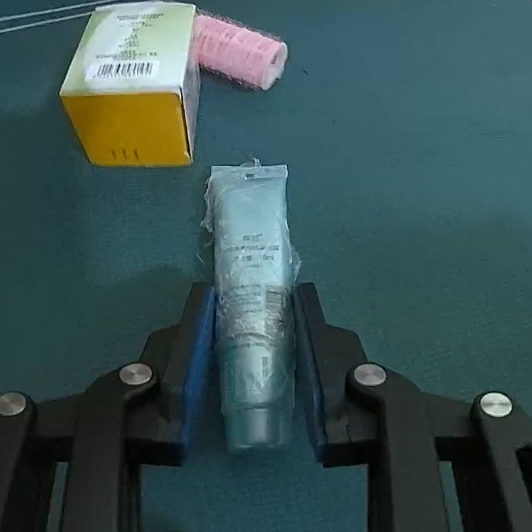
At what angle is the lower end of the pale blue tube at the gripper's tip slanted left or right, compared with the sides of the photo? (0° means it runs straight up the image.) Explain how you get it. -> Ends: lower [260, 450]; upper [245, 160]
Result: Right by 3 degrees
